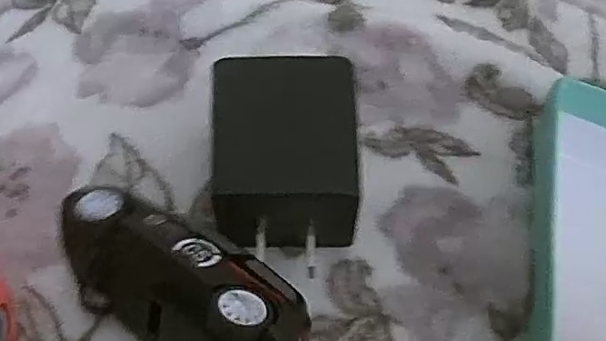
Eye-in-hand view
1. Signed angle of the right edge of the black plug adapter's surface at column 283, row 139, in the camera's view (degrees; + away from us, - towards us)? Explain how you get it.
Normal (right, down, forward): [0.03, -0.59, -0.81]
Result: 0
